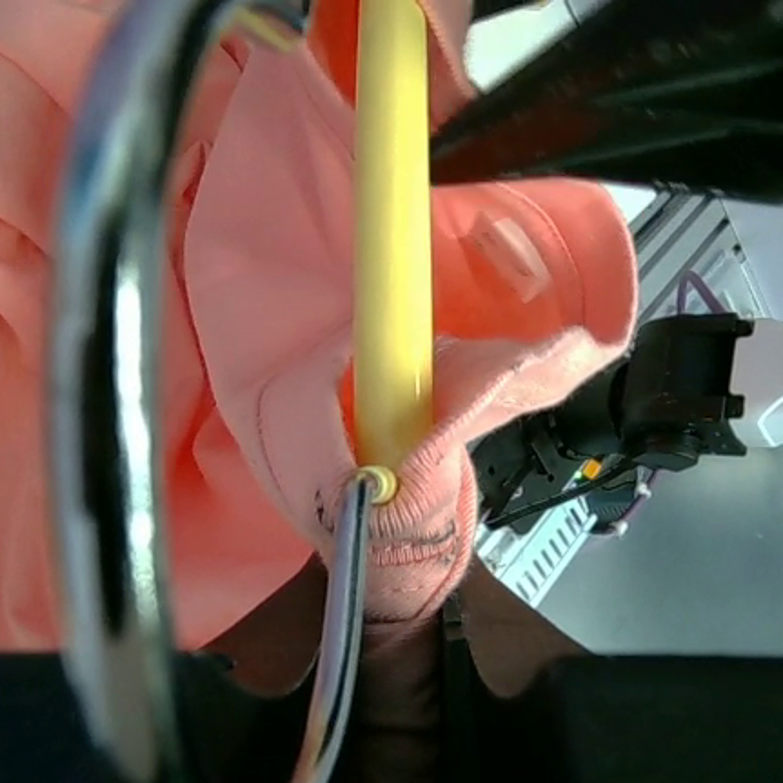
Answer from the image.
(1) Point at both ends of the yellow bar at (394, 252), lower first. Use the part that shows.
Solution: (393, 469) and (394, 0)
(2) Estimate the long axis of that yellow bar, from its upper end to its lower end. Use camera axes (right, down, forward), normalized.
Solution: [0.00, 0.97, -0.25]
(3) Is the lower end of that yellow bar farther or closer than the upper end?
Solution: closer
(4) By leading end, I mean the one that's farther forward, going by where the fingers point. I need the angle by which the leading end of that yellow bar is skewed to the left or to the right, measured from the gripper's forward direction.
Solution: 1° to the left
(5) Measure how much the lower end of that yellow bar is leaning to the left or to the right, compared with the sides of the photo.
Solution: 0°
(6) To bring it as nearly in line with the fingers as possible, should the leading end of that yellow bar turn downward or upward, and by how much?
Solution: turn it 30° downward
